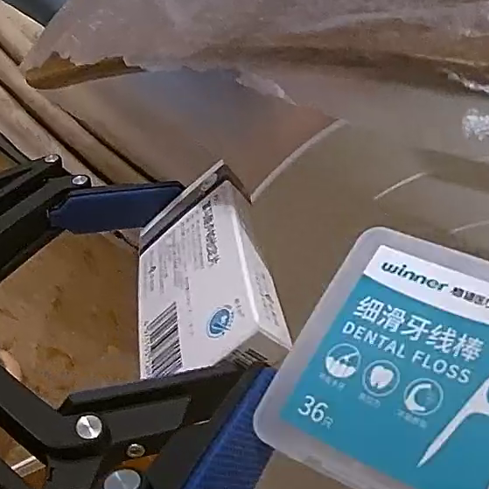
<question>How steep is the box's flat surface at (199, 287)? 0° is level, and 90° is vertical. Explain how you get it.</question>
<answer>Normal (right, down, forward): [-0.66, -0.51, -0.55]
Up: [-0.63, -0.40, -0.67]
Result: 9 degrees</answer>
